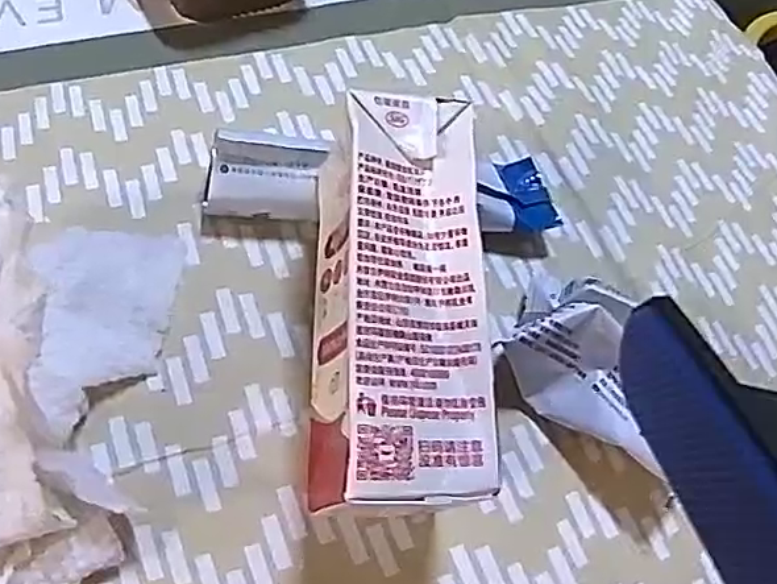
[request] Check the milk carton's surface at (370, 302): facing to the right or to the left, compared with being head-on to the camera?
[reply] Right.
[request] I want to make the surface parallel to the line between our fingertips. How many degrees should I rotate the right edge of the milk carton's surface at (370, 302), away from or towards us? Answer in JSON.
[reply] {"turn": "towards", "degrees": 10}
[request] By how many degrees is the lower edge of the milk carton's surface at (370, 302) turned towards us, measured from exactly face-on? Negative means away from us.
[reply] 20
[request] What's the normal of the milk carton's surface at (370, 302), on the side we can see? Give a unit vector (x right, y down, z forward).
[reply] x=0.29, y=-0.34, z=-0.89
